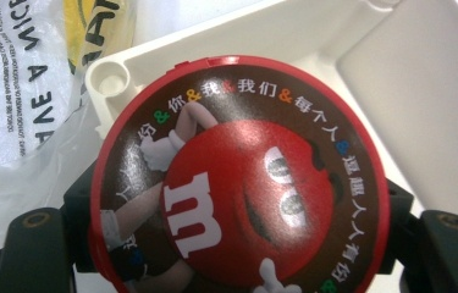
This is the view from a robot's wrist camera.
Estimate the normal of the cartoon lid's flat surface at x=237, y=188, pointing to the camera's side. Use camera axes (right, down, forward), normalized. x=0.13, y=-0.10, z=-0.99
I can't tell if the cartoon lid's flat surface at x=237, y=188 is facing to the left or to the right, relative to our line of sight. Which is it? Right
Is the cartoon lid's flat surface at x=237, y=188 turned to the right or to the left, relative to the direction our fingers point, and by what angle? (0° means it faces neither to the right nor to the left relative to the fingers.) 1° right
